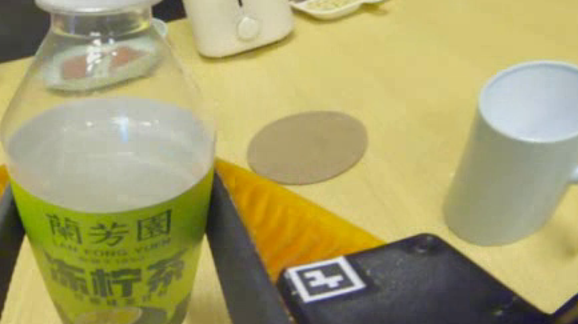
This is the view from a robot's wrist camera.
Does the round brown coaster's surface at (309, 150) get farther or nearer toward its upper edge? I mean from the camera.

Farther

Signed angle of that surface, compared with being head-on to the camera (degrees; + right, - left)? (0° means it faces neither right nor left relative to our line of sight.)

-8

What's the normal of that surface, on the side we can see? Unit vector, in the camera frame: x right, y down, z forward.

[-0.11, -0.72, -0.68]

